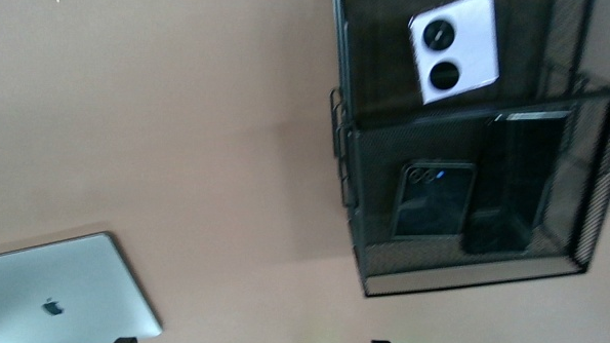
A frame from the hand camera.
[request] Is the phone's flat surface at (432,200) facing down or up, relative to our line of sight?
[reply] down
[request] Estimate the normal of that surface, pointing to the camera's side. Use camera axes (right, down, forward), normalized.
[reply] (0.04, 0.44, -0.90)
